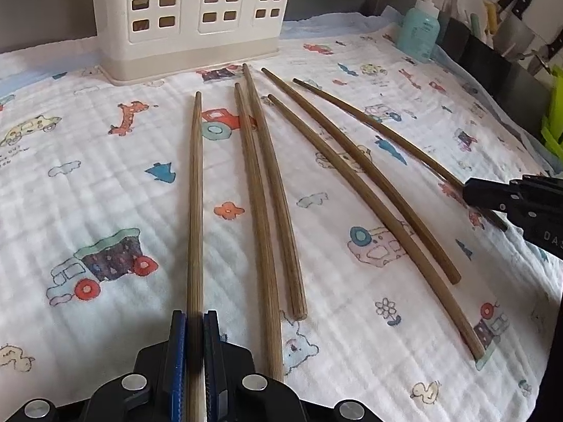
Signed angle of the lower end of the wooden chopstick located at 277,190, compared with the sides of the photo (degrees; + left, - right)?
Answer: -12
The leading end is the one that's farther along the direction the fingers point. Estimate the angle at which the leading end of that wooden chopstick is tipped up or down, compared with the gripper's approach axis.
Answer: 41 degrees up
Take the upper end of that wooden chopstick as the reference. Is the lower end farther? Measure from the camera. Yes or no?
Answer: No
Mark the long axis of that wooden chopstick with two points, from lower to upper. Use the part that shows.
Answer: 300,320 and 244,64
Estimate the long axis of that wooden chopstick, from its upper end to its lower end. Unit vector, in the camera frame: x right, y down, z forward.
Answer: x=0.15, y=0.78, z=-0.61
